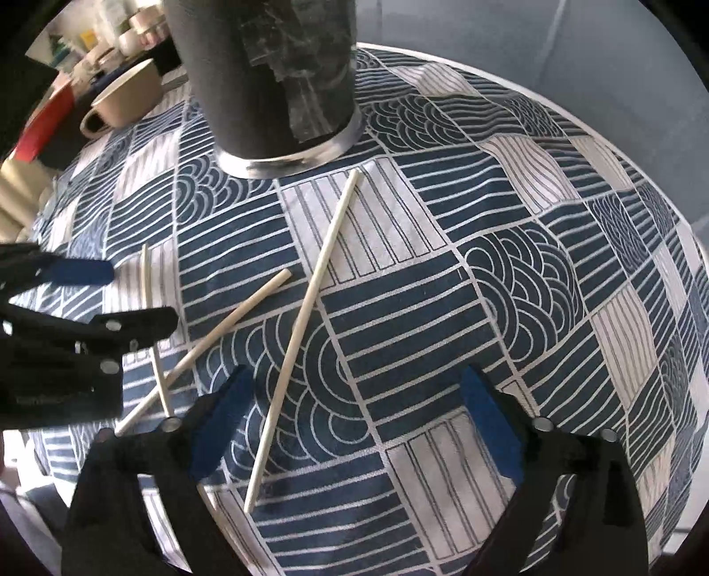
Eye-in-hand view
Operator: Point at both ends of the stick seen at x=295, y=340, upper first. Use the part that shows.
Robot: x=356, y=169 and x=248, y=513
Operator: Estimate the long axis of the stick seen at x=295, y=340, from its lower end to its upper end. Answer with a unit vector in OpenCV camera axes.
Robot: [0.26, -0.90, 0.34]
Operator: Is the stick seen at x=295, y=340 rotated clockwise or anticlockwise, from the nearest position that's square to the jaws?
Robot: Clockwise.
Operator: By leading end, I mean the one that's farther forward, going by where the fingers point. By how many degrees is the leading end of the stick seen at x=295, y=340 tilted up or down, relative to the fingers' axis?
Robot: 56 degrees up.
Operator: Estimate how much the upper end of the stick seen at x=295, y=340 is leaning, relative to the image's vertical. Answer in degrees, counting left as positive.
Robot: -18
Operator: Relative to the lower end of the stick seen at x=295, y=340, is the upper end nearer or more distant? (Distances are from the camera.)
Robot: More distant.
